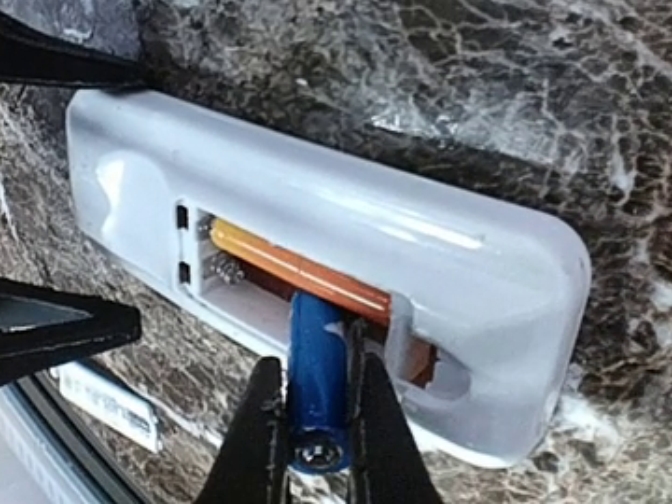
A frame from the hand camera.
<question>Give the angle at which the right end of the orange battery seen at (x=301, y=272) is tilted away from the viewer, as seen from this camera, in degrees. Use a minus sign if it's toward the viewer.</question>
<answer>-32</answer>
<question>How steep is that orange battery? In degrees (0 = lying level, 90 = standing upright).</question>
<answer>1°</answer>
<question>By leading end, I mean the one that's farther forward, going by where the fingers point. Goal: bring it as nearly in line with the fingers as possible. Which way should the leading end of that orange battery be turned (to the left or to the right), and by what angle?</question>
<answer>turn it right by 52°</answer>
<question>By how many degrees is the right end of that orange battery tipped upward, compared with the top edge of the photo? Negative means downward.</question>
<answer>-25</answer>
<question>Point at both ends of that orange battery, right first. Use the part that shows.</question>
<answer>(x=393, y=313) and (x=210, y=228)</answer>
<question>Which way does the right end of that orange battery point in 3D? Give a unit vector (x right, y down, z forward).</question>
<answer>x=0.80, y=0.34, z=-0.48</answer>
